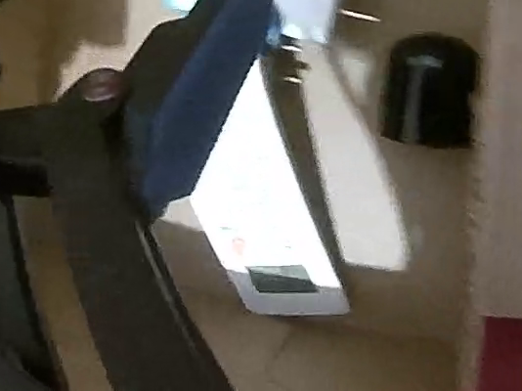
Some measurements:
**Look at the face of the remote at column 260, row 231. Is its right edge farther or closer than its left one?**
Closer.

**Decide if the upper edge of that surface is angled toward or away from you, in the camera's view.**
Toward.

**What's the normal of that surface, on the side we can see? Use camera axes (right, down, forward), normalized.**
[-0.22, 0.60, -0.77]

